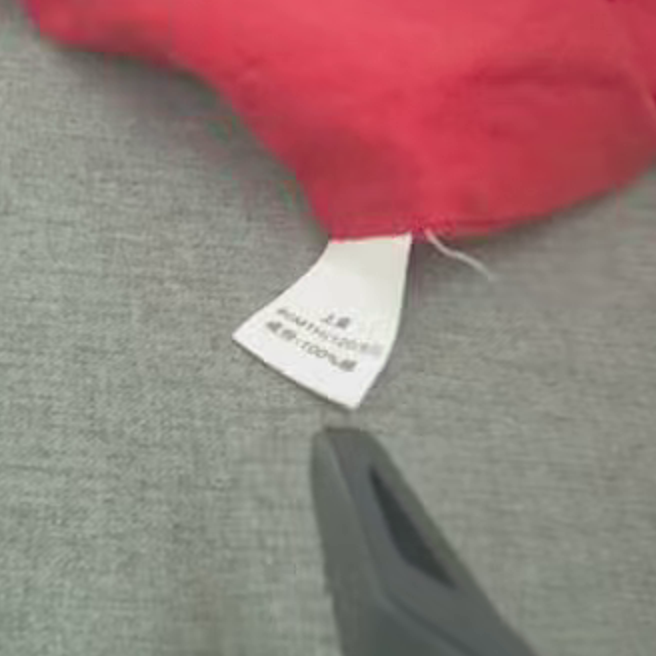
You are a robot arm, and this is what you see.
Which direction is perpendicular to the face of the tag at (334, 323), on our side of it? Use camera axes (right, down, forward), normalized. [0.25, -0.61, -0.75]
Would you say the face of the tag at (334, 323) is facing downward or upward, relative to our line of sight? Upward
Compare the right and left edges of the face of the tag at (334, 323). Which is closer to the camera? The left edge
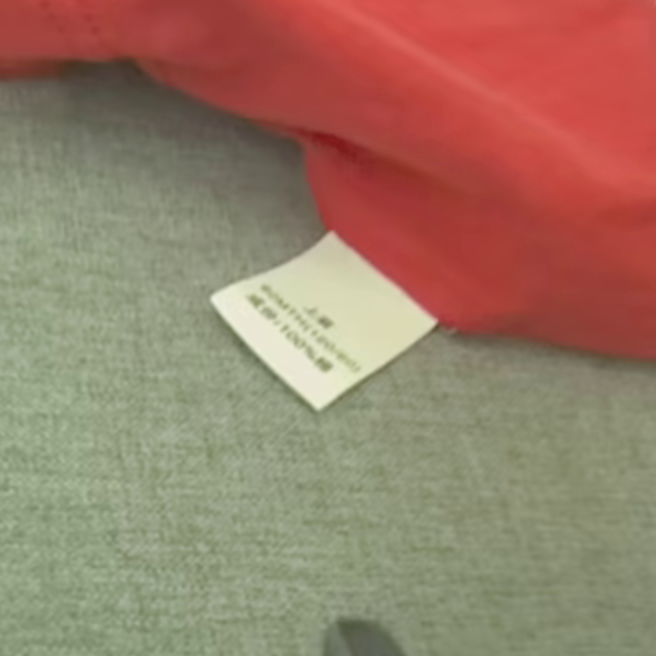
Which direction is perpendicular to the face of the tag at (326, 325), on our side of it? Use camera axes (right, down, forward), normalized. [0.32, -0.66, -0.68]
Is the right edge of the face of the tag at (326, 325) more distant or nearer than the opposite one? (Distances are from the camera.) More distant
